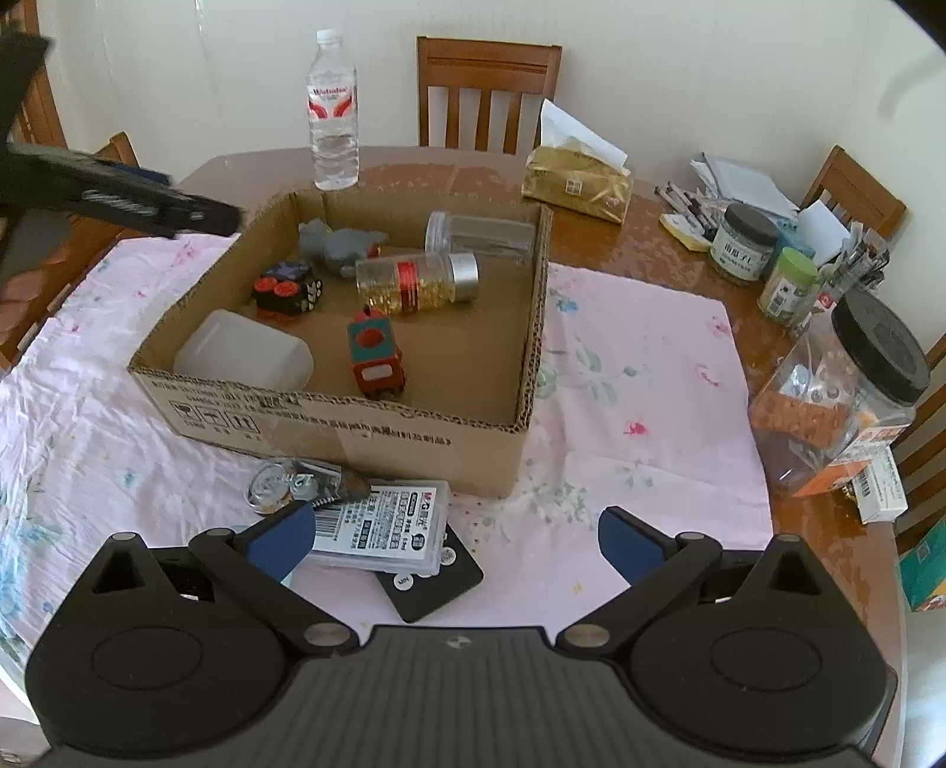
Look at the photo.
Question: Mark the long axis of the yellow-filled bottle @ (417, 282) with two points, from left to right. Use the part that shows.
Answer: (357, 290) and (478, 276)

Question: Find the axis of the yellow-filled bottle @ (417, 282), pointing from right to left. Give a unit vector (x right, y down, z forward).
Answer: (-0.96, 0.14, -0.23)

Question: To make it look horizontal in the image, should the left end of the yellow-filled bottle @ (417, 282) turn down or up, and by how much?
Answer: turn it up by 6 degrees

